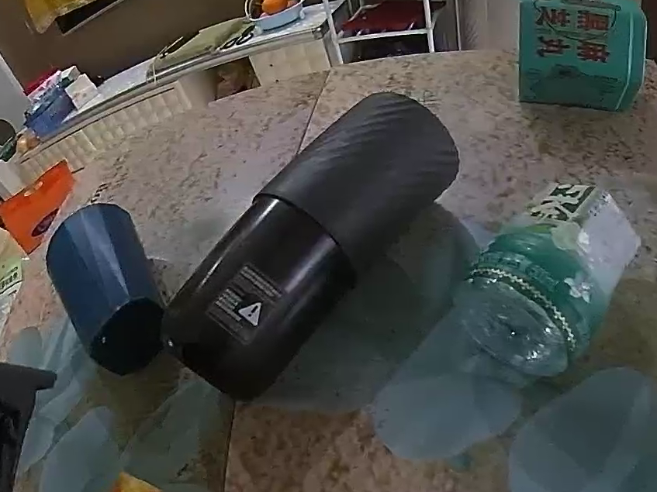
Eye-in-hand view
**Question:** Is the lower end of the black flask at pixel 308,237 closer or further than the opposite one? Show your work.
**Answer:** Ends: lower 199,375; upper 433,114
Axis, upper to lower (right, down, forward): (-0.62, 0.72, -0.31)
Result: closer

